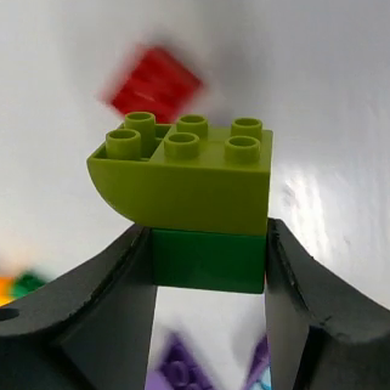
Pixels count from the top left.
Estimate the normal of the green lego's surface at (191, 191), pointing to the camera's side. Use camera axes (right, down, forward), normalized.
x=-0.13, y=0.50, z=-0.86

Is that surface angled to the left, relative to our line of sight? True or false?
true

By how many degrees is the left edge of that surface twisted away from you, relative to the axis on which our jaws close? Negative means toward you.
3

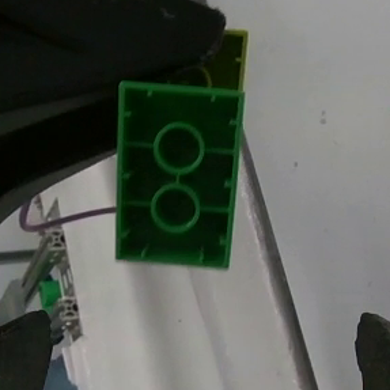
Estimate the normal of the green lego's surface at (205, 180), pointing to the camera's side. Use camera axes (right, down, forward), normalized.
x=-0.03, y=0.05, z=-1.00

